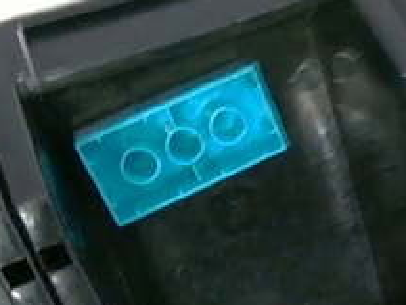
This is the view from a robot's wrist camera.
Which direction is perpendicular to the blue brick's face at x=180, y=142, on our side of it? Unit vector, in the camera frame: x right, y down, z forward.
x=0.16, y=0.19, z=-0.97
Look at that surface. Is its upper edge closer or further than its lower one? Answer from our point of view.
closer
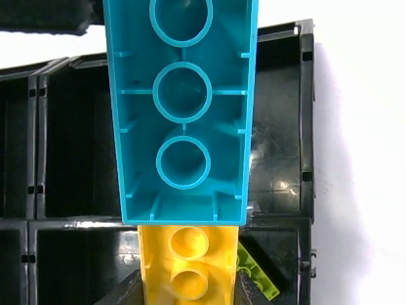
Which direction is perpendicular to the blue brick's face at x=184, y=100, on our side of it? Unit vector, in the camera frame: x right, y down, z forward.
x=-0.01, y=0.25, z=-0.97
